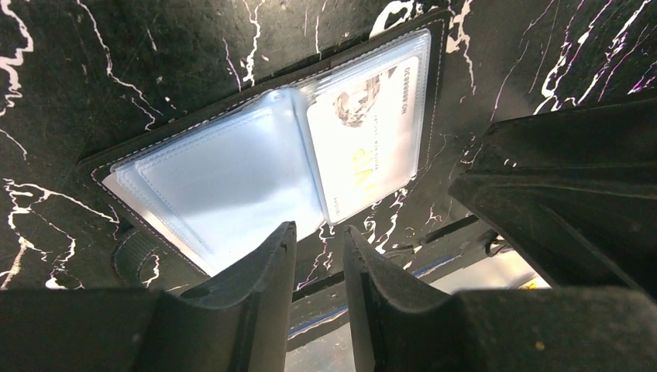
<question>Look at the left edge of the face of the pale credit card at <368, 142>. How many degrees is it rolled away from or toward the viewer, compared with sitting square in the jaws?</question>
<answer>Toward the viewer by 27 degrees.</answer>
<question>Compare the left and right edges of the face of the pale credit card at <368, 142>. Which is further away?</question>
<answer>The right edge.</answer>
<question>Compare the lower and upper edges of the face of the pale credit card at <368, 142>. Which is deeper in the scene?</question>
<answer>The lower edge.</answer>
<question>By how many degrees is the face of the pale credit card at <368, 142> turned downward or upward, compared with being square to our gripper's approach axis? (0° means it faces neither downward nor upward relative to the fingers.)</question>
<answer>0 degrees.</answer>
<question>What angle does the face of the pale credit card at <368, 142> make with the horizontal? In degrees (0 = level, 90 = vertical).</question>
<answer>1 degree.</answer>
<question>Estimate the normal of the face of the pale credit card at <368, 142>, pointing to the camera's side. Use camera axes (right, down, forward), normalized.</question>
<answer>(0.46, 0.68, -0.57)</answer>
